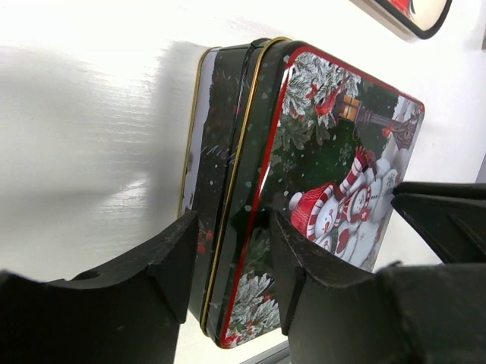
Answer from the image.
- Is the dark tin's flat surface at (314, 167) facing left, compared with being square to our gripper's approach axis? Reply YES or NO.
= NO
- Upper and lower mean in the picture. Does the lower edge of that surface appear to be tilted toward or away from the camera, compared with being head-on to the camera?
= Away
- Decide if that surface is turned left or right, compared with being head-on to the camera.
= Right
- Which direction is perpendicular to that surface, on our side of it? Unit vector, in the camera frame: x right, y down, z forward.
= x=0.61, y=0.31, z=-0.73
